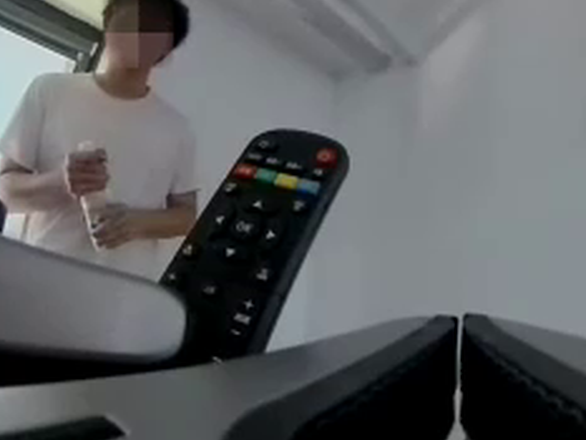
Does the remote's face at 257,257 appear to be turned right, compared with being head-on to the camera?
No.
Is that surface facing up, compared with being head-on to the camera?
Yes.
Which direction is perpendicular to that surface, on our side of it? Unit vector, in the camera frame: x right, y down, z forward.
x=-0.17, y=-0.54, z=-0.82
